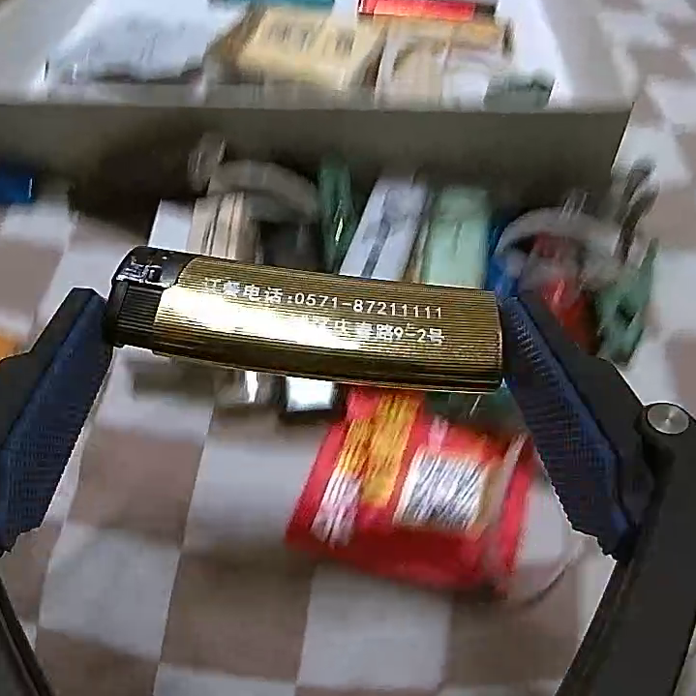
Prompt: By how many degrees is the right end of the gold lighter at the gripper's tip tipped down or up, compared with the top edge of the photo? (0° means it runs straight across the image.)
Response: down by 9 deg

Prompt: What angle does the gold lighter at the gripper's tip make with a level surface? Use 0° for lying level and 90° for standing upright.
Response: 8 deg

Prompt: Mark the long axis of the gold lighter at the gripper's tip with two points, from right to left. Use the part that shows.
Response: (508, 352) and (109, 287)

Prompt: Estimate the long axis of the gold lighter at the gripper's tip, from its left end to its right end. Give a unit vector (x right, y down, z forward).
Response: [0.99, 0.16, 0.05]

